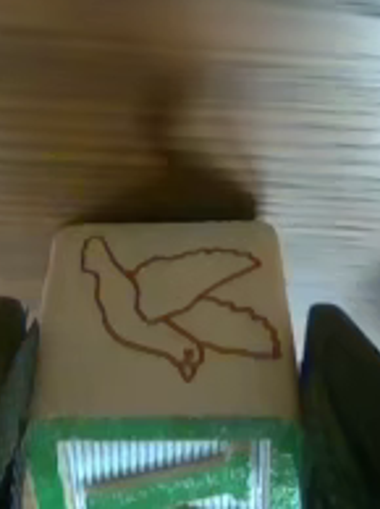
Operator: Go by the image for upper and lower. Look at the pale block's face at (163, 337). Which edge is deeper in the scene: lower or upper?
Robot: The upper edge.
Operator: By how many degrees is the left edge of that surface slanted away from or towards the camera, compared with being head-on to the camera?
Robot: 1° away from the camera.
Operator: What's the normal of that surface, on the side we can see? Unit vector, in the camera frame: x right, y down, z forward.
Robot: (0.01, -0.76, -0.65)
